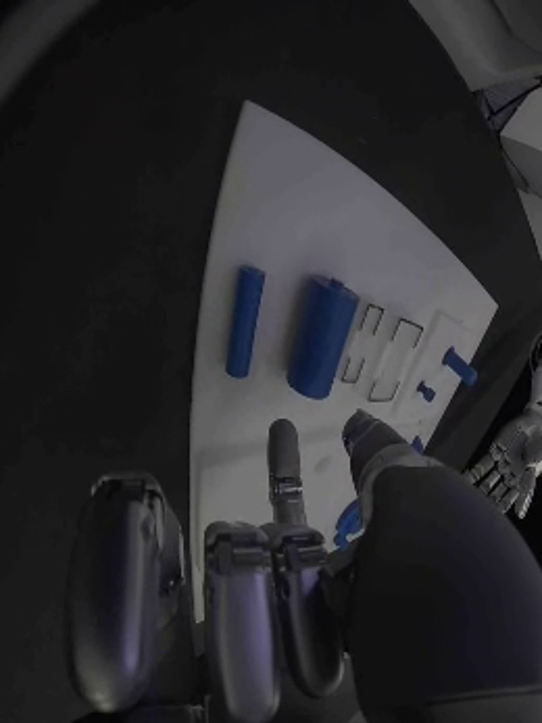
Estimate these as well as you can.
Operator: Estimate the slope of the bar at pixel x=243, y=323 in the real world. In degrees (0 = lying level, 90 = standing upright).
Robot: 1 deg.
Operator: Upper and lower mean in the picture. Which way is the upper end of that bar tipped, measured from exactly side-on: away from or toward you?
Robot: Toward.
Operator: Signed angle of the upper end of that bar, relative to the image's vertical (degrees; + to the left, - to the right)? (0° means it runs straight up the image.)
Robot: -9
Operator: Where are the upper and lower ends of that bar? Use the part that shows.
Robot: x=253, y=267 and x=236, y=378
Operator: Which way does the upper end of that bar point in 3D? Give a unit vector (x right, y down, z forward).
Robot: (0.20, -0.89, -0.40)
